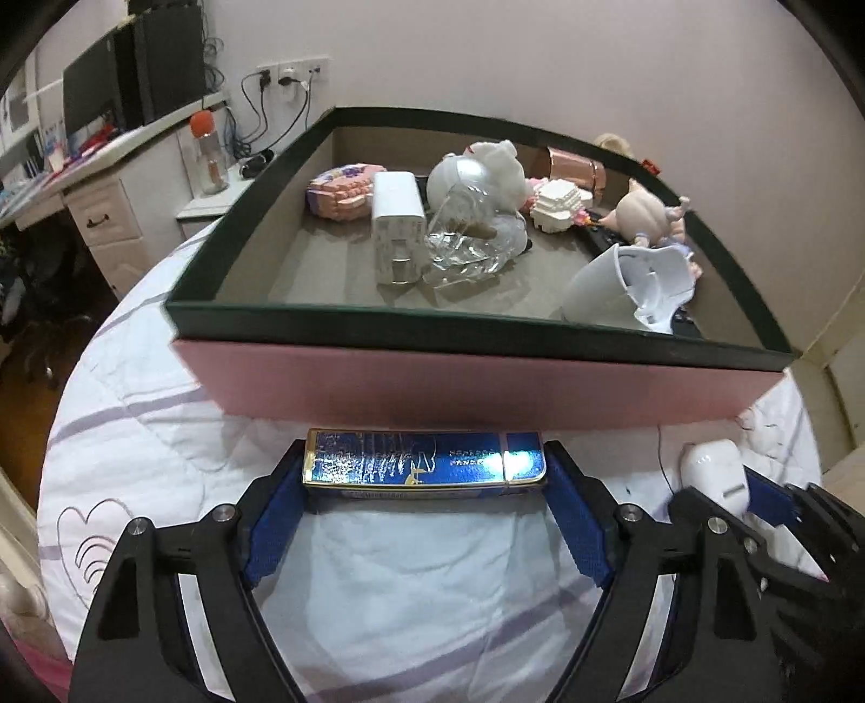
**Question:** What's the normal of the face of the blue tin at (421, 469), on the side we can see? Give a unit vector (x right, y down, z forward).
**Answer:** (0.06, -0.61, -0.79)

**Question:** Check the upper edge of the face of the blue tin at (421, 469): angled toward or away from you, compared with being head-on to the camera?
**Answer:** away from me

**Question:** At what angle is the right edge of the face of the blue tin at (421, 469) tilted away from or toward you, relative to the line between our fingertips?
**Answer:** away from me by 2°

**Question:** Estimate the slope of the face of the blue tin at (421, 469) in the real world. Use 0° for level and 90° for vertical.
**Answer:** 4°

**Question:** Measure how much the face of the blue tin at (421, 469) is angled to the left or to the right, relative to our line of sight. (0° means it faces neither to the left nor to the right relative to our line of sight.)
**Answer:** to the right by 2°

